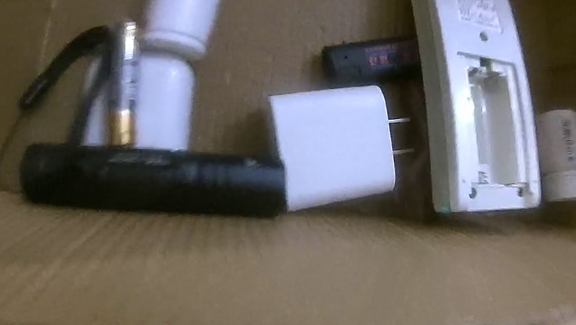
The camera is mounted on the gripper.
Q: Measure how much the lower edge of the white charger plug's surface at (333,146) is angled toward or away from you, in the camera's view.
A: Toward by 7°.
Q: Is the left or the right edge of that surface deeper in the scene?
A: Right.
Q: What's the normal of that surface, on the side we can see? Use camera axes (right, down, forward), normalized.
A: x=0.12, y=-0.07, z=-0.99
